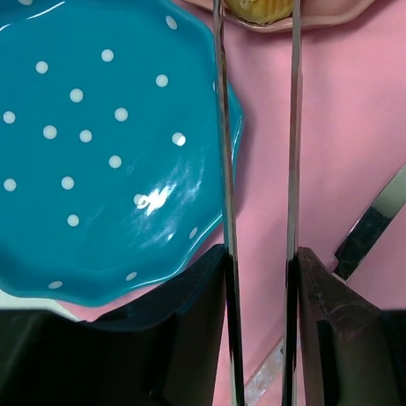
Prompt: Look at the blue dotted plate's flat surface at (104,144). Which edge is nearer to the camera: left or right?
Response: Right

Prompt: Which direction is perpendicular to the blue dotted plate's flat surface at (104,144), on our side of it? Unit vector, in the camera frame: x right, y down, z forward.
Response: x=-0.21, y=0.01, z=-0.98

